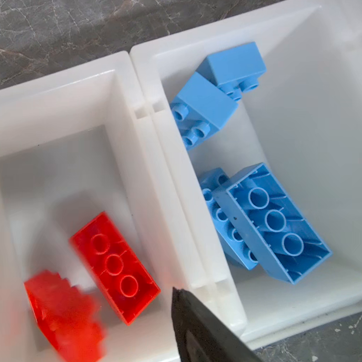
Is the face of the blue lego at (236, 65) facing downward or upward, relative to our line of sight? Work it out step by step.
Normal (right, down, forward): x=0.41, y=-0.07, z=-0.91
Result: Up
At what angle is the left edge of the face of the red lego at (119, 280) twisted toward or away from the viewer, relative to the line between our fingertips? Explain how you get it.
Normal (right, down, forward): x=0.36, y=-0.13, z=-0.92
Line between the fingertips: x=0.92, y=-0.01, z=0.40
Result: Away by 2°
